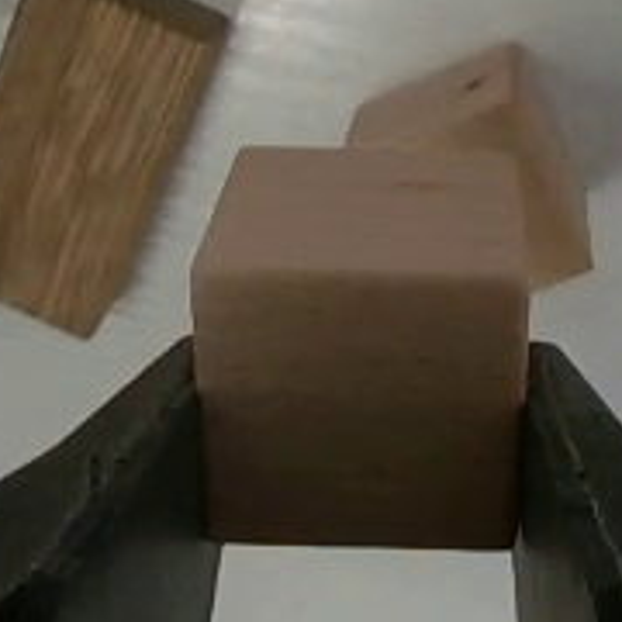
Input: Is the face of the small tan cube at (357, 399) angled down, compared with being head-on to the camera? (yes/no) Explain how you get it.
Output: Normal (right, down, forward): x=-0.09, y=0.53, z=-0.84
Result: Yes
